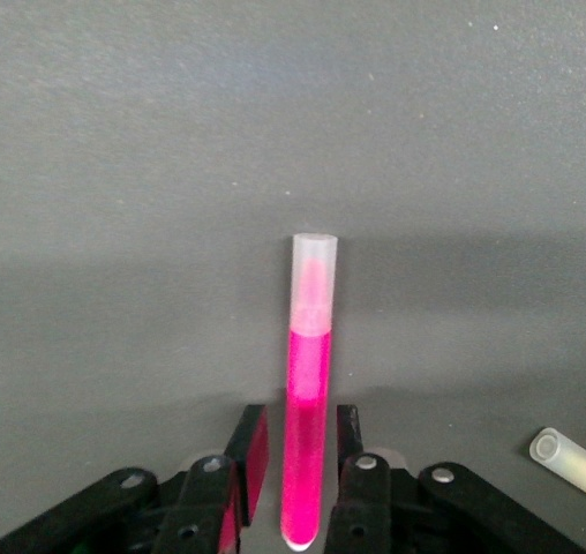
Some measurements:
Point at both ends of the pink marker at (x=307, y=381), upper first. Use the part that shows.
(x=315, y=234) and (x=298, y=551)
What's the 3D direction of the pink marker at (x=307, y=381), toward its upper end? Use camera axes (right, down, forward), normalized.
x=0.05, y=-0.98, z=-0.18
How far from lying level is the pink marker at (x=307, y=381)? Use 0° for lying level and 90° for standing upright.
4°
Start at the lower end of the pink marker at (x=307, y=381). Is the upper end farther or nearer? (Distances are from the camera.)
Nearer
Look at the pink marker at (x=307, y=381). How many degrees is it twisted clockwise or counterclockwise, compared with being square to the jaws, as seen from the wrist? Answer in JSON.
{"direction": "CW", "degrees": 5}
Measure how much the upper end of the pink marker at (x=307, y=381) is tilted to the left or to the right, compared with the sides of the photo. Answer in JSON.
{"direction": "right", "degrees": 3}
